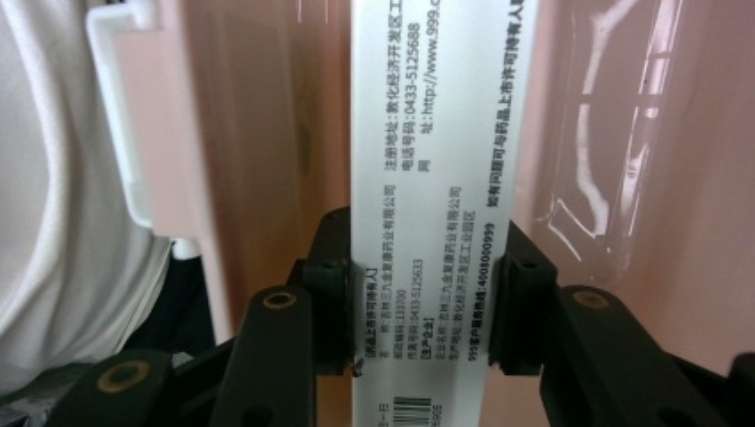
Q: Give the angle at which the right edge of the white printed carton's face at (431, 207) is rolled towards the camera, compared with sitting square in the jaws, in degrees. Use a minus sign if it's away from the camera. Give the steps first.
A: Normal (right, down, forward): [-0.02, 0.31, -0.95]
Line between the fingertips: [1.00, 0.01, 0.01]
Result: 1
